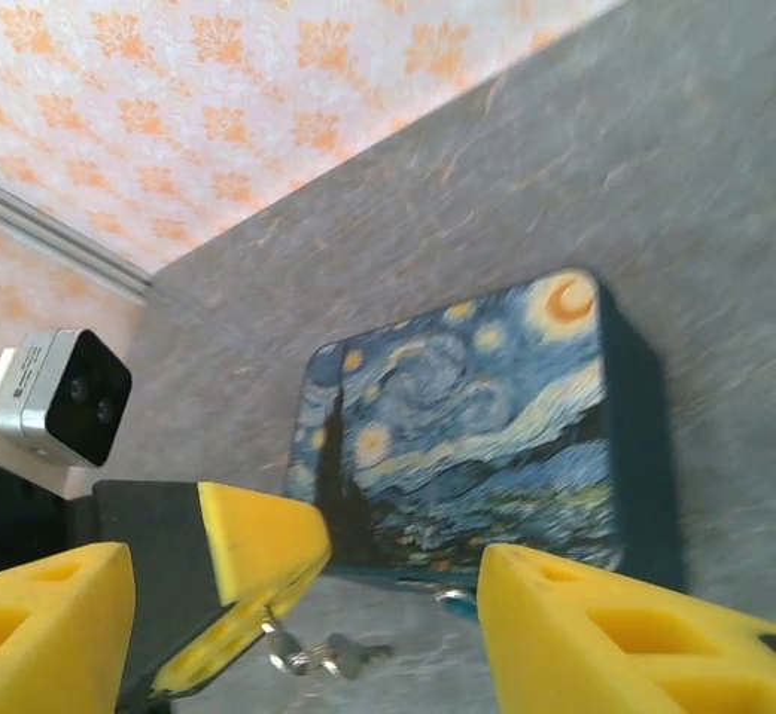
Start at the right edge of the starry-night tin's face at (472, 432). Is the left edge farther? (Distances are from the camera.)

yes

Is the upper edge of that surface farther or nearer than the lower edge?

farther

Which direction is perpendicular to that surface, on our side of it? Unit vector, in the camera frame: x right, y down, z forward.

(-0.63, -0.40, -0.67)

